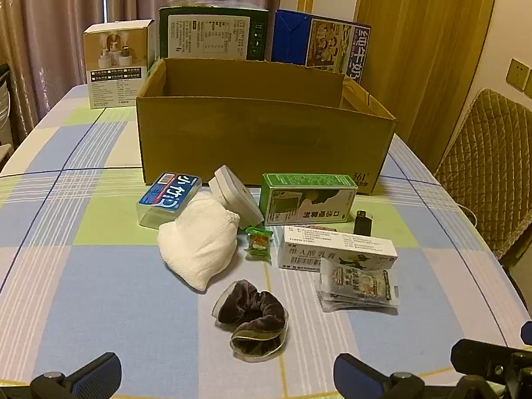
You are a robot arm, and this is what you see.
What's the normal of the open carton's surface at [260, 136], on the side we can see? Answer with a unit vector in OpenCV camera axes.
(0.12, 0.62, -0.77)
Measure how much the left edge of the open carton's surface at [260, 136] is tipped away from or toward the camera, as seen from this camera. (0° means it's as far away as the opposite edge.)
8 degrees toward
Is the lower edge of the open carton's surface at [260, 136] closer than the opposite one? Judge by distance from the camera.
no
